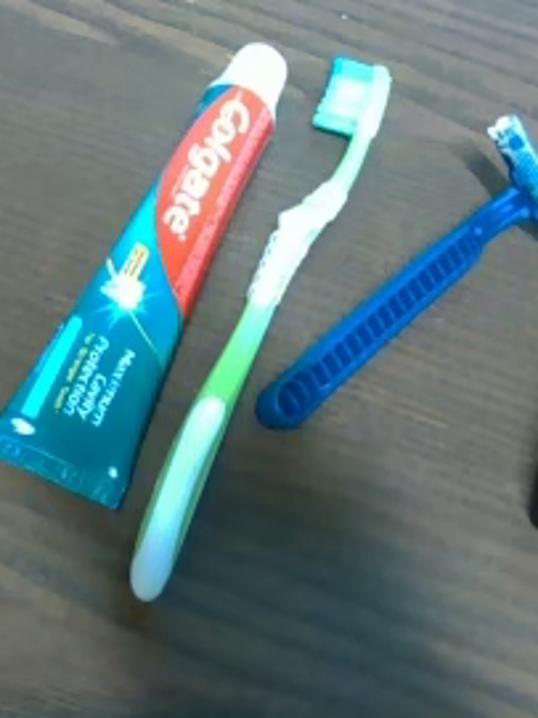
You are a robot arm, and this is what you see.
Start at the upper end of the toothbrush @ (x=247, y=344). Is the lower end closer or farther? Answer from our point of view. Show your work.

Ends: lower (x=122, y=589); upper (x=386, y=69)
Axis, upper to lower (right, down, forward): [-0.34, 0.71, -0.61]
Result: closer

